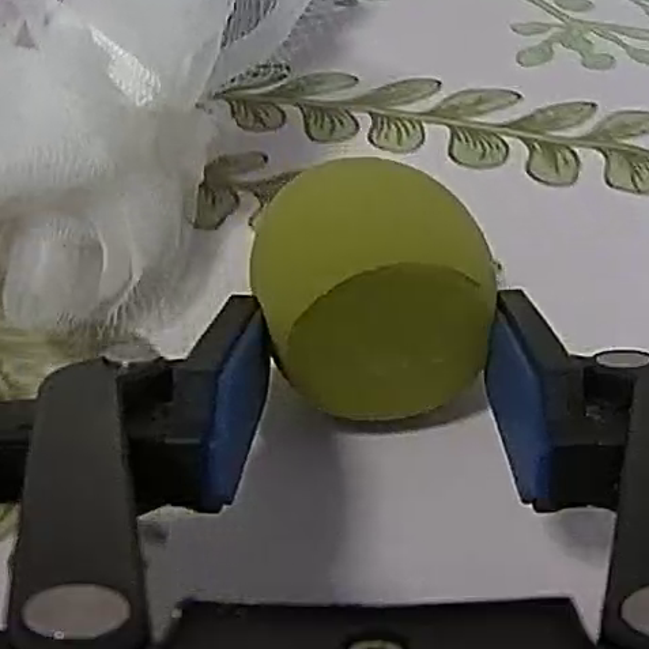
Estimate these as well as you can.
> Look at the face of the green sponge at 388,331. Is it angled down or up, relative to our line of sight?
down
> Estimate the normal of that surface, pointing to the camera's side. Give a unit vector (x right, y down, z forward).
[0.07, 0.67, -0.74]
